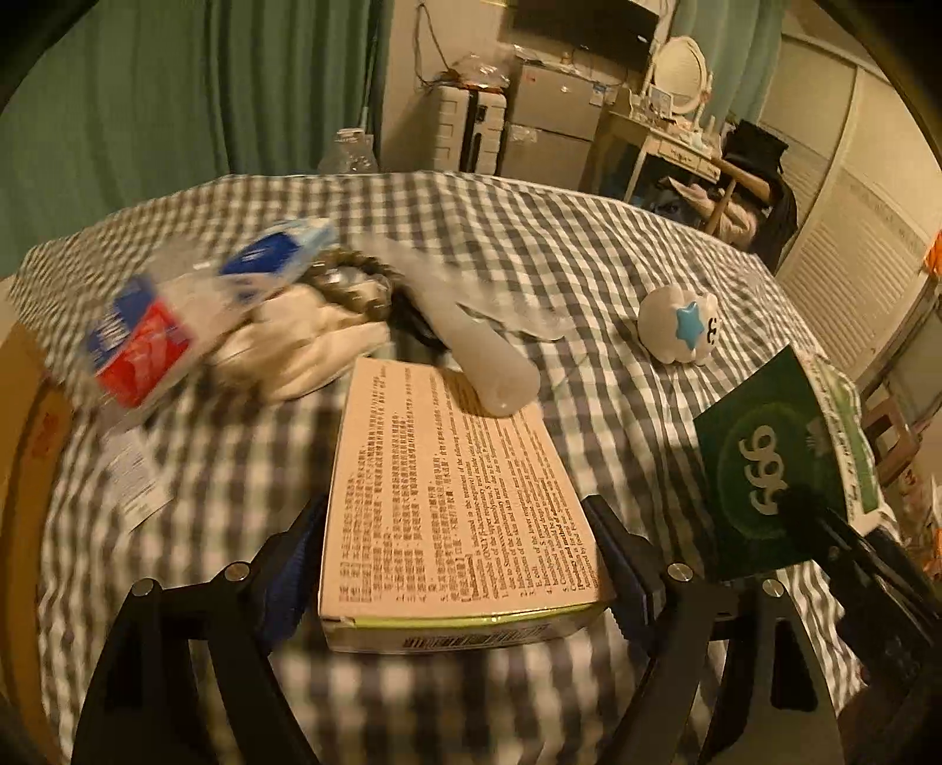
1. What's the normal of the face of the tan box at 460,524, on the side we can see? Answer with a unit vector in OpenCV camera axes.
[0.18, -0.74, -0.65]
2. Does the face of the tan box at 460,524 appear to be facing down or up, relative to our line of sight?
up
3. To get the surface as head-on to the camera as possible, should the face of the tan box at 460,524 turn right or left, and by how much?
turn it 10° left
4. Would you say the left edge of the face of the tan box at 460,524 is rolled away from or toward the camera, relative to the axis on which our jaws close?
toward
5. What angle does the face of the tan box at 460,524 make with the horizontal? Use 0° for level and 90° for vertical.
12°
